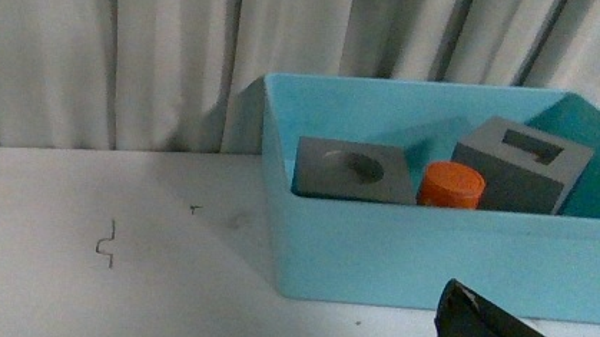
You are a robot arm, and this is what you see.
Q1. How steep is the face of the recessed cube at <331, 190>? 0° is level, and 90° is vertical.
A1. 5 deg.

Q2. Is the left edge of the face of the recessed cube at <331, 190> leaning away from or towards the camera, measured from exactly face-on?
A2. Towards the camera.

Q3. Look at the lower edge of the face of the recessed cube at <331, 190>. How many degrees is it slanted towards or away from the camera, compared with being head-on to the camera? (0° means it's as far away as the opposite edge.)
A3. 52 deg towards the camera.

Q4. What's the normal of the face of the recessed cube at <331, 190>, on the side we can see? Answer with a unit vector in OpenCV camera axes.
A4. (0.11, -0.81, -0.58)

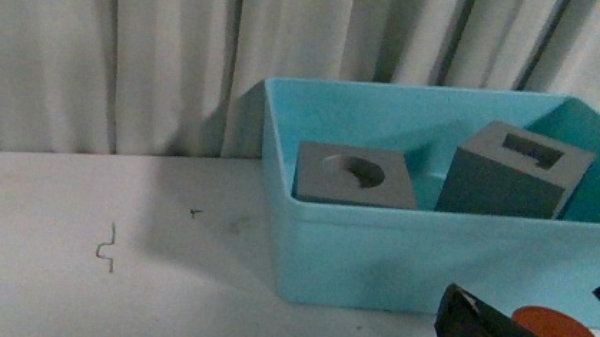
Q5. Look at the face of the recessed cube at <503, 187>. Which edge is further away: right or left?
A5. The left edge.

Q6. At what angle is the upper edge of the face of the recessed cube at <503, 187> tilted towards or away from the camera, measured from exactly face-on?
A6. 22 deg towards the camera.

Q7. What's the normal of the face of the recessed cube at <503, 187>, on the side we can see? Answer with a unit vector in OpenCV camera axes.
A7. (-0.57, 0.33, -0.76)

